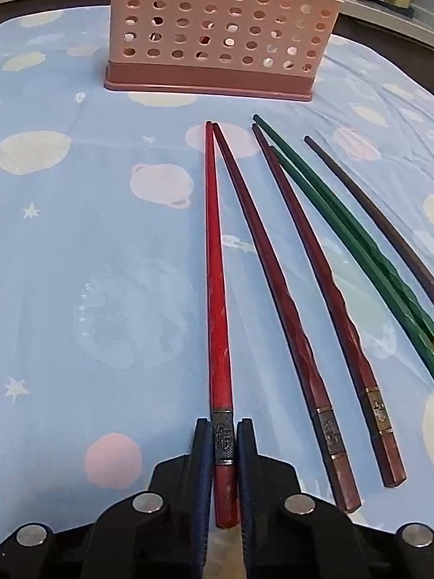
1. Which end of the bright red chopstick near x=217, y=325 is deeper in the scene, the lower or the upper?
upper
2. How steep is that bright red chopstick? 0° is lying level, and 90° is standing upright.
1 degree
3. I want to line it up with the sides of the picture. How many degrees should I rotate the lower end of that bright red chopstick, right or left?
turn it 3 degrees left
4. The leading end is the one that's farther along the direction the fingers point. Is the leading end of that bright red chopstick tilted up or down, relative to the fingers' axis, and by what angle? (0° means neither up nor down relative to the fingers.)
43 degrees up
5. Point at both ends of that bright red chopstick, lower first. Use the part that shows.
x=228, y=529 and x=208, y=122
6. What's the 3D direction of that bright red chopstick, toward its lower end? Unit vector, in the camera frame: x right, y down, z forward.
(0.04, 0.78, -0.62)
